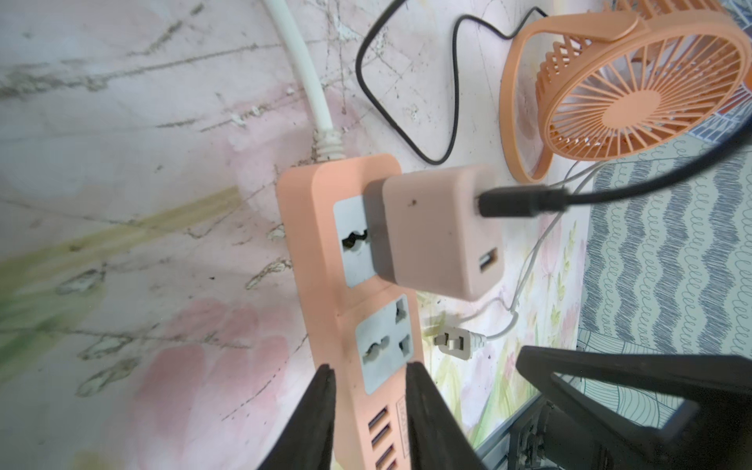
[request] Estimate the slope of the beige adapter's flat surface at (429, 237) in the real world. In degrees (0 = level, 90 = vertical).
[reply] 86 degrees.
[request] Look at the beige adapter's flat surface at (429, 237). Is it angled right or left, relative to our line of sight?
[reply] Left.
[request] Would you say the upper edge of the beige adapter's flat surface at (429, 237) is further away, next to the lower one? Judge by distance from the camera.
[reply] No.
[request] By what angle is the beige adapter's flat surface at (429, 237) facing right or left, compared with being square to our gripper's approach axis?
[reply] 44 degrees left.
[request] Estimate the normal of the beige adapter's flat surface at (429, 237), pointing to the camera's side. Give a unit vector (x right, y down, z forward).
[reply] x=-0.67, y=0.29, z=-0.68
